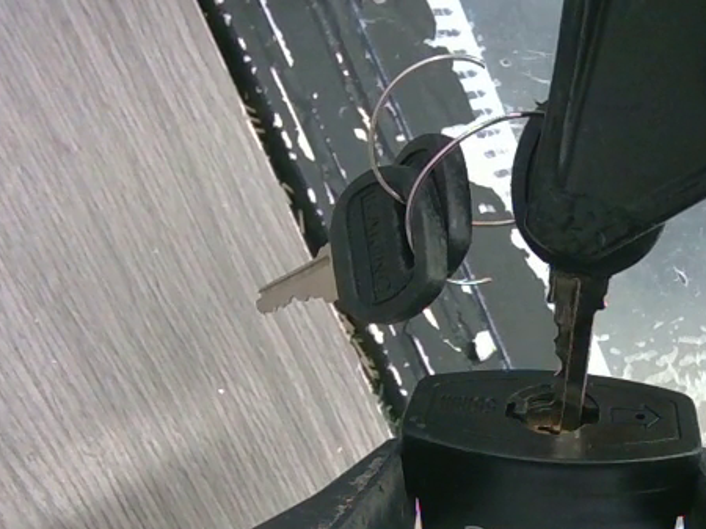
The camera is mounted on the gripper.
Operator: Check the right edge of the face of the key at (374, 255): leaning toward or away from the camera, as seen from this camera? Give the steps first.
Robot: Normal (right, down, forward): x=-0.58, y=0.04, z=-0.82
Result: toward
